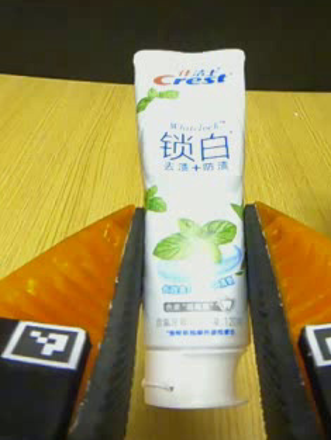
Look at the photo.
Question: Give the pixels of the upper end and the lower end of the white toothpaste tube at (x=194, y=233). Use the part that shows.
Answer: (x=194, y=50) and (x=193, y=409)

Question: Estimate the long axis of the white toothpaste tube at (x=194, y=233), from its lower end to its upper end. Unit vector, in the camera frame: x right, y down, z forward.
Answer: (0.02, -1.00, 0.00)

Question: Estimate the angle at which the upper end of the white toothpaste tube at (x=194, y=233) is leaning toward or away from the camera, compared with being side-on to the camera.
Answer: 2° toward

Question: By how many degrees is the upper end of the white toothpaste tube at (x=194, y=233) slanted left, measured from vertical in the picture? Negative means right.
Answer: 0

